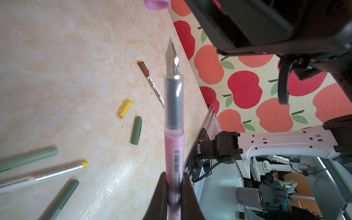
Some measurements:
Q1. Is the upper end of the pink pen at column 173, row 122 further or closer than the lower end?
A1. Closer

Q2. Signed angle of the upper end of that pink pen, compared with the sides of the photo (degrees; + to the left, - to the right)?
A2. 1

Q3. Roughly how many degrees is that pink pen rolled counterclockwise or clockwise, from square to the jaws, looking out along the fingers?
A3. Counterclockwise by 1 degree

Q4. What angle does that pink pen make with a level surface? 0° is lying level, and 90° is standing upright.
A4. 24 degrees

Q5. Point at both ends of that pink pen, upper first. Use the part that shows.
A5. column 171, row 38 and column 176, row 219

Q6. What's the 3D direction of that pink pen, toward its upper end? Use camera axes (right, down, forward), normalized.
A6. (-0.02, -0.94, -0.35)

